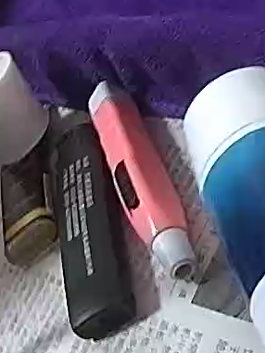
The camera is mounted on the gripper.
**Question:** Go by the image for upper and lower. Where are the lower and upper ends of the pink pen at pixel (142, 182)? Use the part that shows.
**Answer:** (189, 279) and (102, 83)

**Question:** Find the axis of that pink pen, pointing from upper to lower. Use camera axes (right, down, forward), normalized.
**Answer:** [0.30, 0.64, -0.71]

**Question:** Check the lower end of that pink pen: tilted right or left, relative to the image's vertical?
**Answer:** Right.

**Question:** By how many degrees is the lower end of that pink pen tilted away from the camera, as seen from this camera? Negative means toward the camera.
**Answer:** -46

